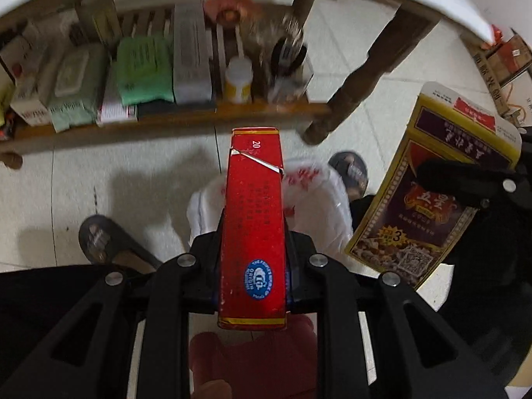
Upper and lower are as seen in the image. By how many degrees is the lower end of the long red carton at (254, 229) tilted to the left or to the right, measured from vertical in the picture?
0°

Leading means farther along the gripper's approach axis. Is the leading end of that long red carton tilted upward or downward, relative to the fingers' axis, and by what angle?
38° up

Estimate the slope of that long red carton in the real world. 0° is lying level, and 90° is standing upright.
18°

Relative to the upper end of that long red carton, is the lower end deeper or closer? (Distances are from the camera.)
Closer

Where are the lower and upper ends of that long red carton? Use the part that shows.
(253, 330) and (254, 127)

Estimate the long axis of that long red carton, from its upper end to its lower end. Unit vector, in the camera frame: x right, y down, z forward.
x=0.02, y=0.90, z=-0.44

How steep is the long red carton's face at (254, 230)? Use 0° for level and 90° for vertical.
20°

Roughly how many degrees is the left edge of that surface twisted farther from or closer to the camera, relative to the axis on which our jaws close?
0°

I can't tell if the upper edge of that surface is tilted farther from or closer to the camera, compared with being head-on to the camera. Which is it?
Farther

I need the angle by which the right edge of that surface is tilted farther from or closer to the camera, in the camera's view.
1° farther

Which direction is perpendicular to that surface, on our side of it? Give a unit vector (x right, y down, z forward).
x=0.06, y=-0.44, z=-0.89

